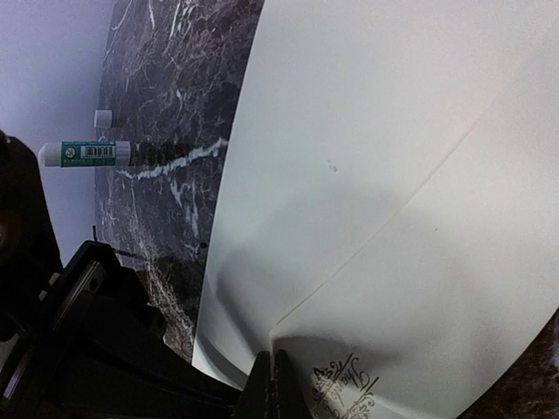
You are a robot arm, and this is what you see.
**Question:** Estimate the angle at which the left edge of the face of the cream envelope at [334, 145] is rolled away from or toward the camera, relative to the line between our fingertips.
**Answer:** 50° away from the camera.

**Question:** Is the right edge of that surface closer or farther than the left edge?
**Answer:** Closer.

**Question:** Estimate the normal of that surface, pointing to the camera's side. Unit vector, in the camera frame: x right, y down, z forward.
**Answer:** (-0.75, 0.05, -0.66)

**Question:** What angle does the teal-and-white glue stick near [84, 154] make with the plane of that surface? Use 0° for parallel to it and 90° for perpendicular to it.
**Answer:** 88°.

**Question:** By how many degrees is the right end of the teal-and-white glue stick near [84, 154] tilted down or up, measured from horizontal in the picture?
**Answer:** 3° up.

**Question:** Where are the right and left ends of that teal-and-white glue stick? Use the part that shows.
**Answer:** [131, 153] and [38, 157]

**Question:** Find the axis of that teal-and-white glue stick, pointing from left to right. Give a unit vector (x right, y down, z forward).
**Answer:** (0.76, -0.09, 0.64)

